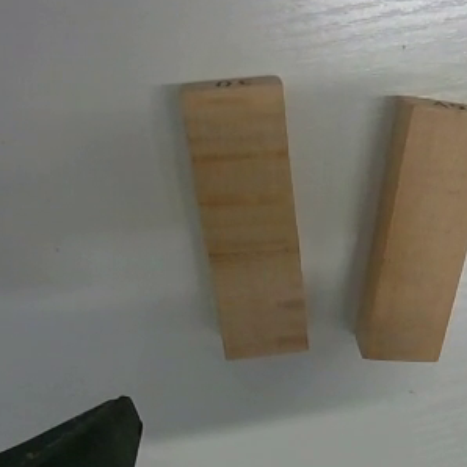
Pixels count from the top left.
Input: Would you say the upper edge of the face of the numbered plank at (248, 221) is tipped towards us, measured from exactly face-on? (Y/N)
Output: Y
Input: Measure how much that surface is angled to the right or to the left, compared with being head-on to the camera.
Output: 0 degrees
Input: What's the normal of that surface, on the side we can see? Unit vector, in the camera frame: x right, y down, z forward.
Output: (-0.02, 0.37, -0.93)
